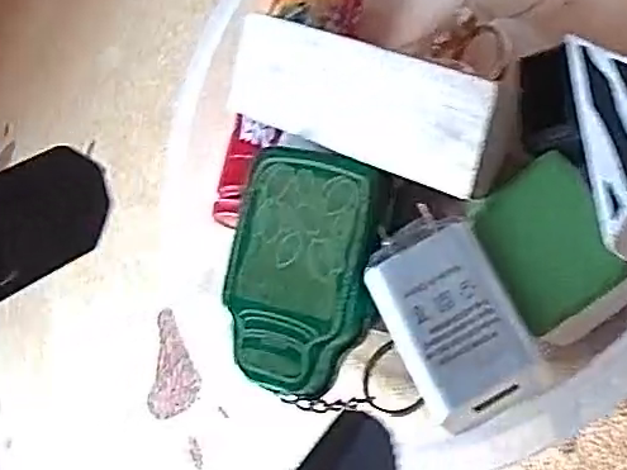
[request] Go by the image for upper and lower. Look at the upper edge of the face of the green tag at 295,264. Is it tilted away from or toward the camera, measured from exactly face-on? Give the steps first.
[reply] Normal (right, down, forward): (-0.37, -0.20, -0.91)
Result: away
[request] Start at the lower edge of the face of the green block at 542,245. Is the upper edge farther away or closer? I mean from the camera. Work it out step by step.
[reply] Normal (right, down, forward): (-0.63, -0.25, -0.74)
Result: farther away
